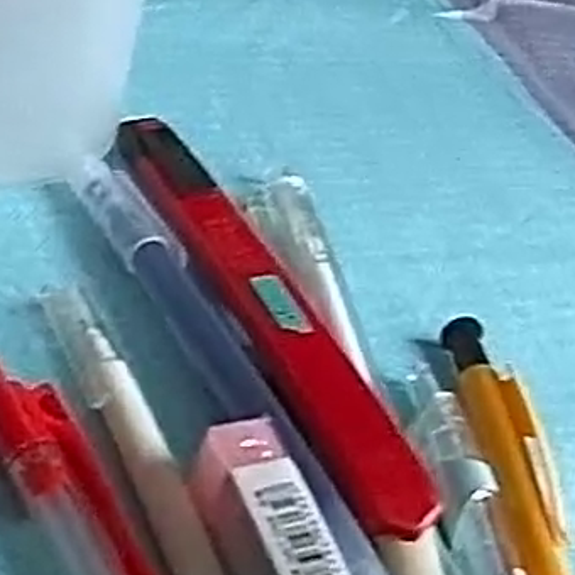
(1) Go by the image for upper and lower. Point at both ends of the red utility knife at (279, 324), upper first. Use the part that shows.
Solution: (128, 119) and (417, 538)
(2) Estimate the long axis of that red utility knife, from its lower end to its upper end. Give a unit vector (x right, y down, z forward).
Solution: (-0.45, -0.61, 0.66)
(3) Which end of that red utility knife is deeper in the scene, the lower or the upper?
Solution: Upper
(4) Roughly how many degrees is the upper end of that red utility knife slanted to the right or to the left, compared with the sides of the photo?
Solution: 35° left
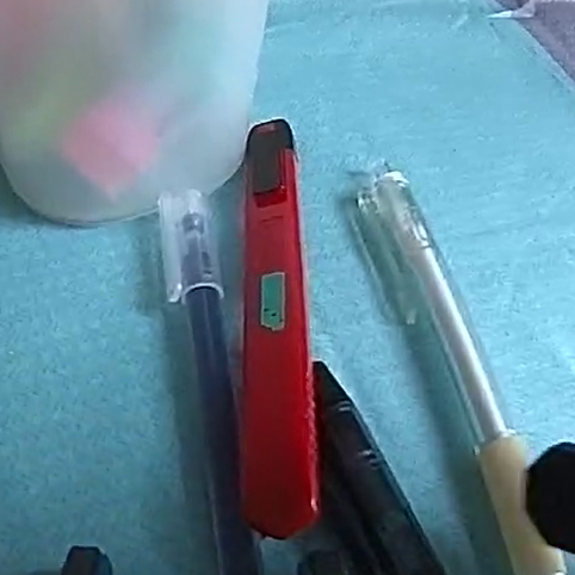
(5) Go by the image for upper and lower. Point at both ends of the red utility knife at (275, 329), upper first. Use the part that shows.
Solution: (268, 118) and (279, 539)
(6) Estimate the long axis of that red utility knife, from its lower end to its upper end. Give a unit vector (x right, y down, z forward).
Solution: (-0.03, -0.71, 0.70)
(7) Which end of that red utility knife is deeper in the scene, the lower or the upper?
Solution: Upper
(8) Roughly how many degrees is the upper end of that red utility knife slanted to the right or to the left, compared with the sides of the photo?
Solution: 1° left
